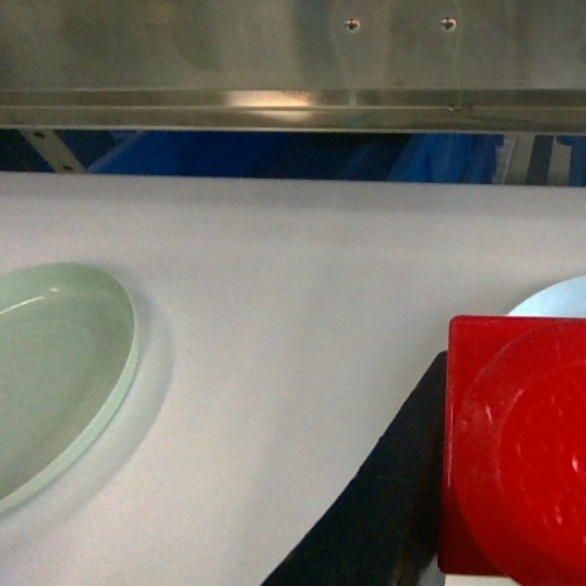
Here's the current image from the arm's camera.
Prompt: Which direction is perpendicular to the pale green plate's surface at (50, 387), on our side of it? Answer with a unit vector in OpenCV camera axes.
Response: x=-0.37, y=-0.57, z=-0.73

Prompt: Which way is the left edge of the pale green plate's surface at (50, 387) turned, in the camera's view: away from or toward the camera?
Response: away from the camera

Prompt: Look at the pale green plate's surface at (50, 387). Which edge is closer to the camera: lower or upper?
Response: the lower edge

